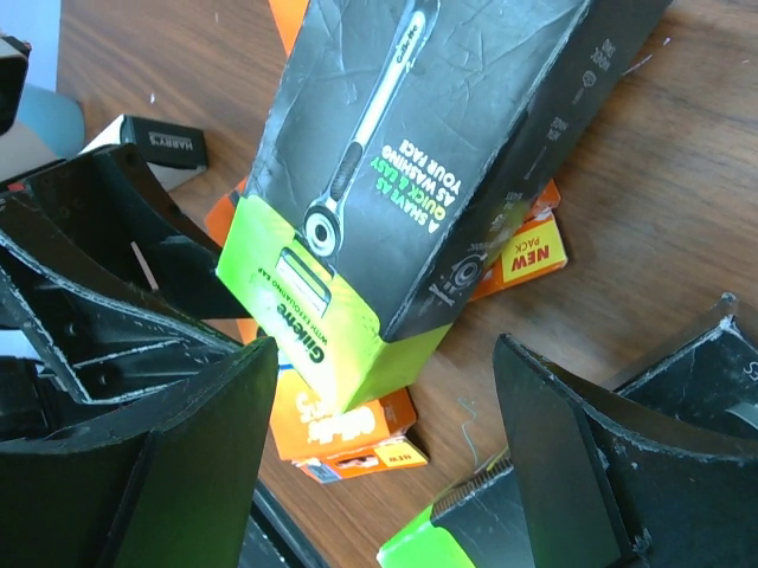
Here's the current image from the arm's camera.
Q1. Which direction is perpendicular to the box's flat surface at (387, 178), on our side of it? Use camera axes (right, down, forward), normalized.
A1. x=-0.64, y=0.12, z=-0.76

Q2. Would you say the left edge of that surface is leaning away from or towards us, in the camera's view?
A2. Away from us

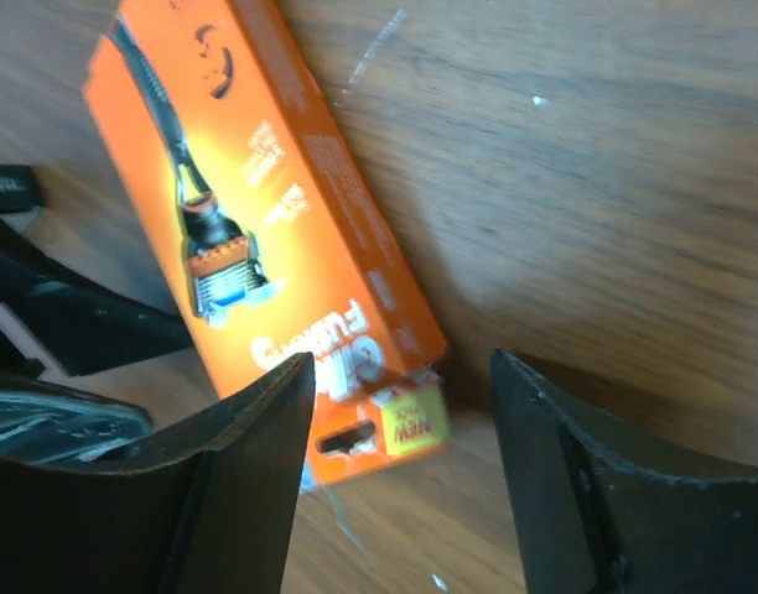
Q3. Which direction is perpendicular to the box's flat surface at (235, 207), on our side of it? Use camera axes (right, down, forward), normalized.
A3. x=-0.59, y=0.21, z=-0.78

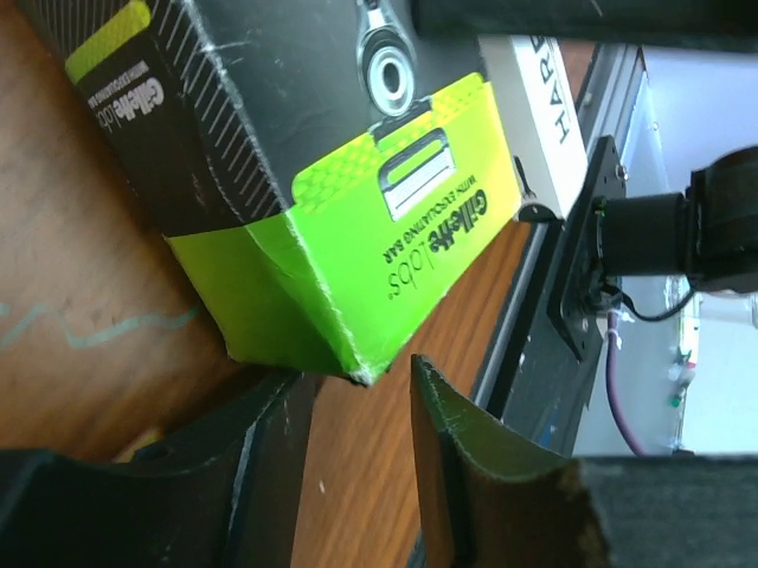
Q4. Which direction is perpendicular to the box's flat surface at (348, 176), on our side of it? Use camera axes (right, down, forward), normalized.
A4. x=0.74, y=0.02, z=-0.67

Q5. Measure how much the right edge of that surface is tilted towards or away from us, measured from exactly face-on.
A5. 44 deg away from us

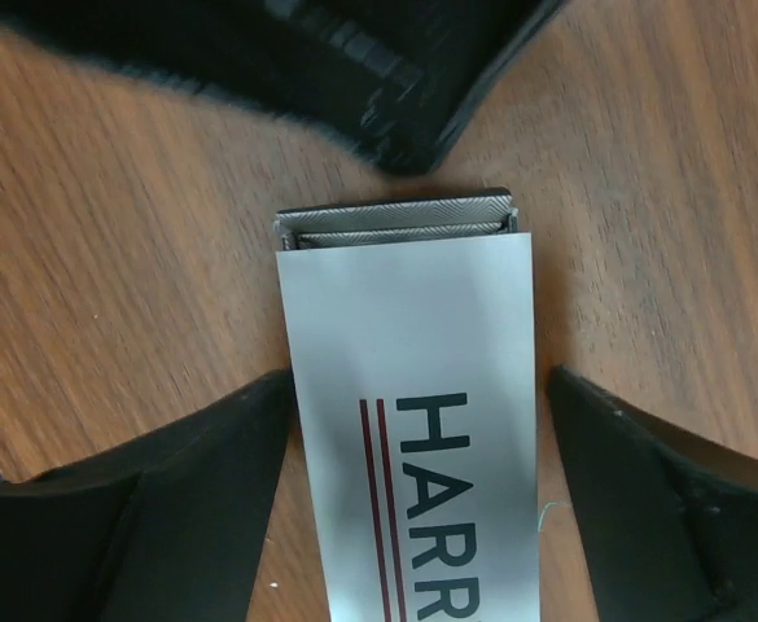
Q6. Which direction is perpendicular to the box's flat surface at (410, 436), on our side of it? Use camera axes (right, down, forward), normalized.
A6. x=-0.09, y=0.19, z=-0.98

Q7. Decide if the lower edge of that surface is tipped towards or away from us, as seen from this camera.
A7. Away from us

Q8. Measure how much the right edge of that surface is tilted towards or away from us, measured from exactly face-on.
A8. 2 deg towards us

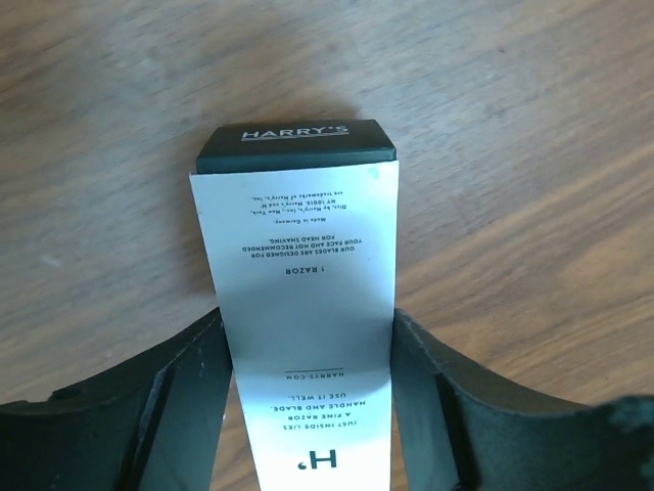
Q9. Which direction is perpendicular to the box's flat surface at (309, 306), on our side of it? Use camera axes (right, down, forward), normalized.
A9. x=0.06, y=0.44, z=-0.89

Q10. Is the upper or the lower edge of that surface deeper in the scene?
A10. The lower edge

